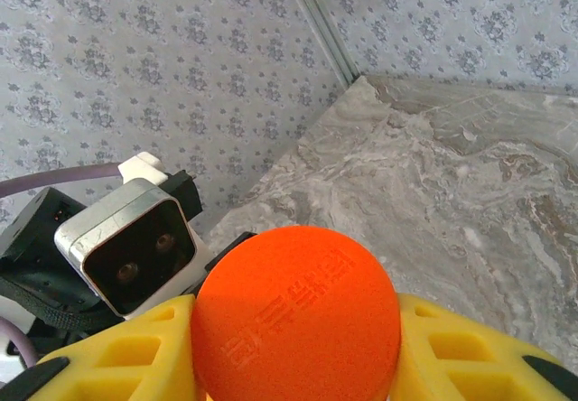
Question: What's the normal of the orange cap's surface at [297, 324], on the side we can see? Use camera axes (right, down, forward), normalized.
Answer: x=-0.06, y=-0.68, z=-0.74

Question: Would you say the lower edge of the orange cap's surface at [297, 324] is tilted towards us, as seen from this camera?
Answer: yes

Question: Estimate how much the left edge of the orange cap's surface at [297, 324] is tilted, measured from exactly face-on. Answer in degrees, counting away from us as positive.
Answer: 2

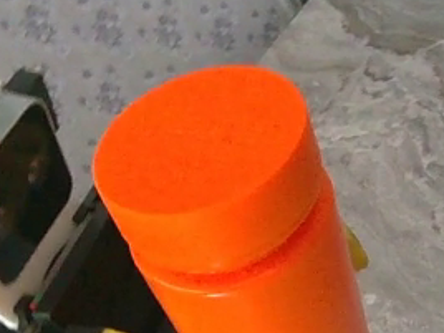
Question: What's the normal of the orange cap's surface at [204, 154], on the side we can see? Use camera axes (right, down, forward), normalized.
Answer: x=-0.27, y=-0.68, z=-0.68

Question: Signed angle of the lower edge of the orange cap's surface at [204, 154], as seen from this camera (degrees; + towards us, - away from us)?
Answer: 46

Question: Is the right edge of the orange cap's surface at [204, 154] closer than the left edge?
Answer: yes

